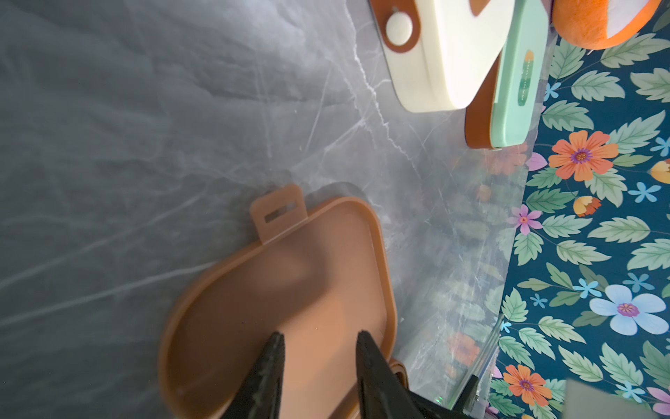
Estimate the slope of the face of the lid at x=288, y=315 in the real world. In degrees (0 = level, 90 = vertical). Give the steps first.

Normal (right, down, forward): (0.69, 0.17, -0.71)
Up: (0.70, 0.18, -0.70)
Result: 1°

